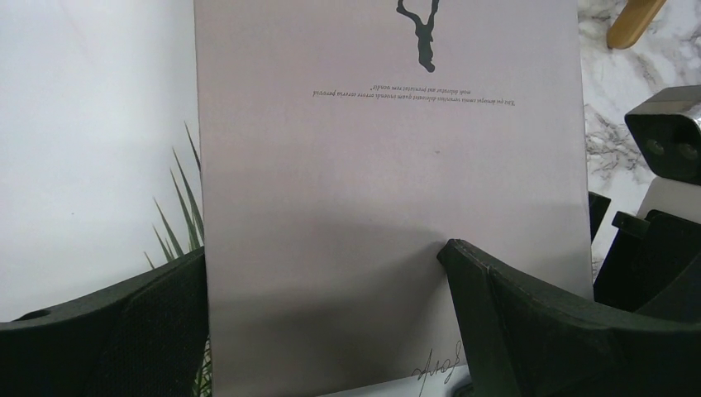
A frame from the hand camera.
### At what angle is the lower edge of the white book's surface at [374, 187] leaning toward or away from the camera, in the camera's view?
Toward by 5°

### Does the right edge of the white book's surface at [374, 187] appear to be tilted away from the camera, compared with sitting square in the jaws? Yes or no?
Yes

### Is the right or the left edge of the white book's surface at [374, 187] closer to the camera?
Left

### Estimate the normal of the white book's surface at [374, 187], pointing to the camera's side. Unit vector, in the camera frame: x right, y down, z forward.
x=0.29, y=-0.06, z=-0.96

